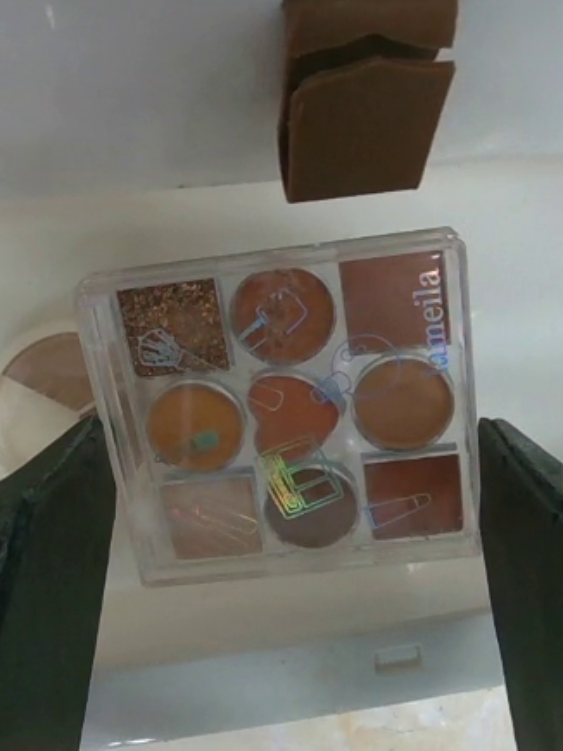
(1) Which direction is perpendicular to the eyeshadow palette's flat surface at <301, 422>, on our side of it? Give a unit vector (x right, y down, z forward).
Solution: (0.01, 0.24, -0.97)
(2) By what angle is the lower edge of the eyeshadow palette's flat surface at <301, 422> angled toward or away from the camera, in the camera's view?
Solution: 17 degrees away
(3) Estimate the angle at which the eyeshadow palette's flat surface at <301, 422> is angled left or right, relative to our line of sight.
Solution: 2 degrees right
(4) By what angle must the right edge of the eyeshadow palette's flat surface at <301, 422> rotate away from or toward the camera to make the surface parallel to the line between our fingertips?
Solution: turn it 2 degrees toward the camera
